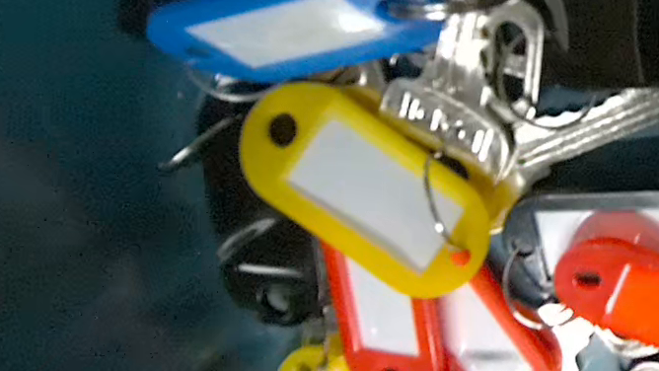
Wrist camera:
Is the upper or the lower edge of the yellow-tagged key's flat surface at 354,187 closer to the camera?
upper
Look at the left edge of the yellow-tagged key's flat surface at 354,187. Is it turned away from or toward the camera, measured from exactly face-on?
away
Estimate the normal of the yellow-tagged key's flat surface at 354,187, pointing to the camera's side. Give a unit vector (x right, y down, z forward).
[-0.44, 0.27, -0.85]
